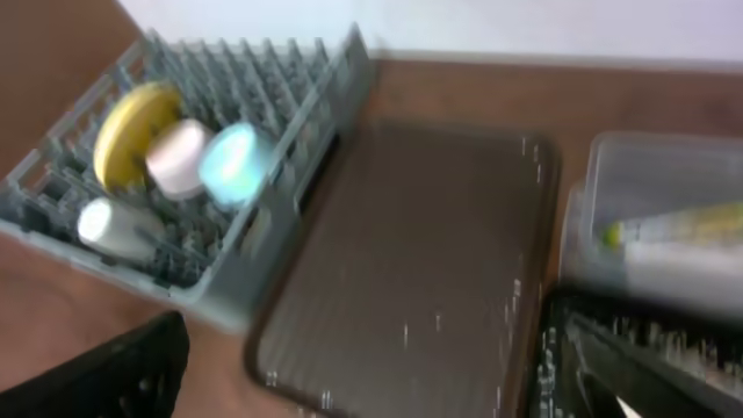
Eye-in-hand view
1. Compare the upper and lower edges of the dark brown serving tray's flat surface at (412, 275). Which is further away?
upper
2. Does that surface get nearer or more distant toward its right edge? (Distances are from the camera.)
nearer
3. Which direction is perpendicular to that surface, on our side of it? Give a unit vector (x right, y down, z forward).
[-0.26, -0.52, -0.82]
